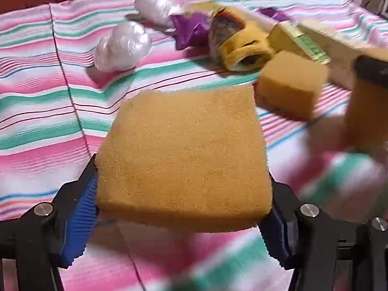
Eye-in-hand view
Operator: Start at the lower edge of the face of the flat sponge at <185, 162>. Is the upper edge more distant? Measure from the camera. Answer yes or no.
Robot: Yes.
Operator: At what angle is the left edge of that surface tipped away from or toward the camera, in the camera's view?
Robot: Away by 5°.
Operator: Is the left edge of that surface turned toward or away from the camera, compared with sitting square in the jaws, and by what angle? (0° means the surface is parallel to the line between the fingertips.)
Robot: Away by 7°.
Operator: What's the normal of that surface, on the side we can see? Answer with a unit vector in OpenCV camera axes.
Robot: (-0.05, -0.53, -0.85)
